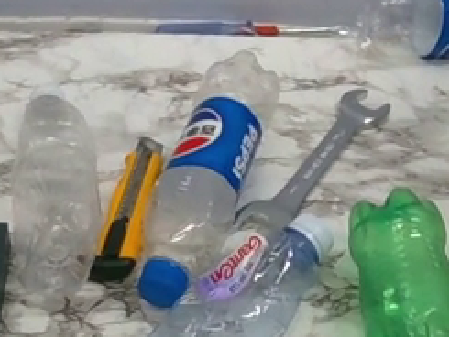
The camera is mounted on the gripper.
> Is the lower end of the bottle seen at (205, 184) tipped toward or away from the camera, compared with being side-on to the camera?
toward
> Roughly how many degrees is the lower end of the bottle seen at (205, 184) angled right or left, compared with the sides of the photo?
23 degrees left
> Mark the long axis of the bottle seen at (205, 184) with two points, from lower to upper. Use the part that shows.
(154, 305) and (259, 55)
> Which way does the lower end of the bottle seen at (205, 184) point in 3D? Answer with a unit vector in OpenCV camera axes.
(-0.29, 0.71, -0.64)
